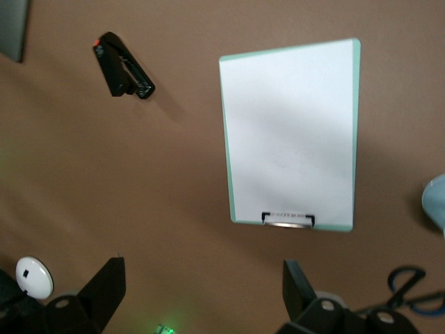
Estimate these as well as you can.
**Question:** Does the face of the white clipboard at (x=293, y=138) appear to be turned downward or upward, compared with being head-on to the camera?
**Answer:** Downward

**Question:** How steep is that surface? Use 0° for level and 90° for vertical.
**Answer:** 0 degrees

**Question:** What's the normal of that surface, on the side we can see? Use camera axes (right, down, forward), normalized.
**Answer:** (-0.34, 0.24, -0.91)

